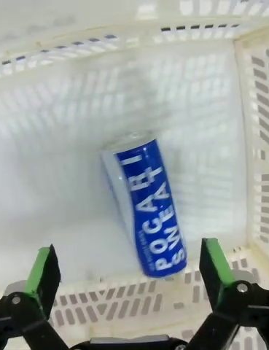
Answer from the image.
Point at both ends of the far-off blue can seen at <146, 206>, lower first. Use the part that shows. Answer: <167, 275> and <124, 137>
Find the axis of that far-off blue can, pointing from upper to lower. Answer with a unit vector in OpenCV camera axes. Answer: x=0.30, y=0.92, z=0.25
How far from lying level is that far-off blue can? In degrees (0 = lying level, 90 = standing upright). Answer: 3°
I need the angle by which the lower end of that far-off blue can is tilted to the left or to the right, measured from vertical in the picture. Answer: 17° to the right
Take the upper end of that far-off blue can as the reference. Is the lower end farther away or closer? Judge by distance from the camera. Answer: farther away
